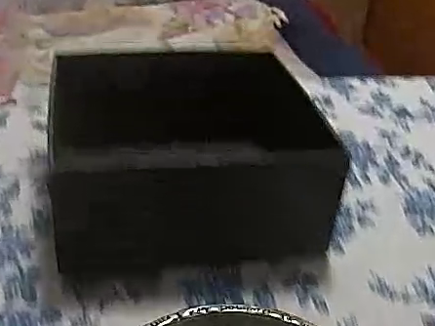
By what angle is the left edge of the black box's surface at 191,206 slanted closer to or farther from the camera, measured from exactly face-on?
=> 13° closer.
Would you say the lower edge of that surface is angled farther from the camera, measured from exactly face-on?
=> Yes.
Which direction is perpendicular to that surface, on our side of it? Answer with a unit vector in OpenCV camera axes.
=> x=0.21, y=0.53, z=-0.82
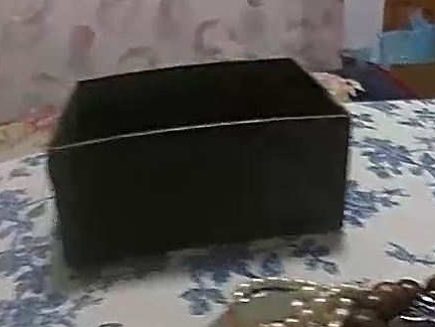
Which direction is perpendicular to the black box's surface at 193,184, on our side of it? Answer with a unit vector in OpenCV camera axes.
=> x=0.11, y=0.37, z=-0.92
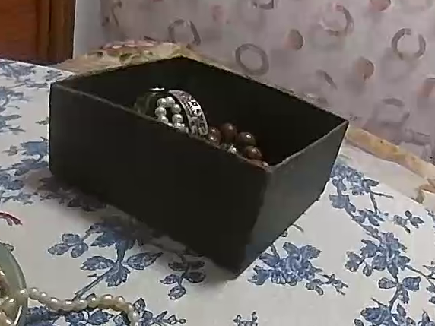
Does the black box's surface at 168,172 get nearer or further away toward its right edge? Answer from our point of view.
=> Nearer.
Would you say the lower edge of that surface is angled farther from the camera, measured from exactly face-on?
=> Yes.
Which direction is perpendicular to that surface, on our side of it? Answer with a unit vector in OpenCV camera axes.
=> x=-0.50, y=0.29, z=-0.82
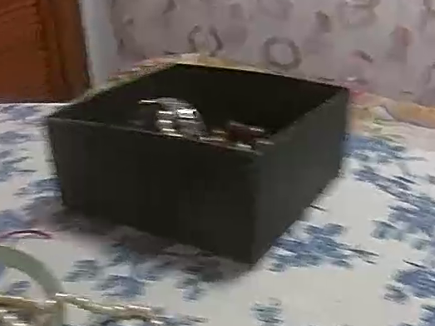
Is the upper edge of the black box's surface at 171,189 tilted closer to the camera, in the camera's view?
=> Yes.
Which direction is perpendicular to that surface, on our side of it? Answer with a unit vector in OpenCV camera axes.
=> x=-0.51, y=0.38, z=-0.77
